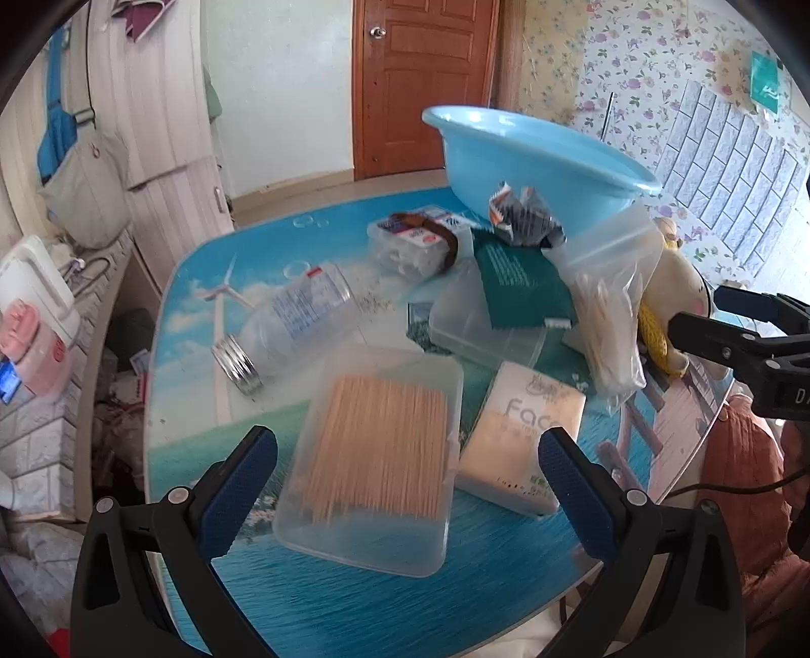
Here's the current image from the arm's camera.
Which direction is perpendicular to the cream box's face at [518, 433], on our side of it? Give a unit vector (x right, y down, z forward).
[-0.01, -0.65, -0.76]
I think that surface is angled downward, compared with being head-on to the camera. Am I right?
no
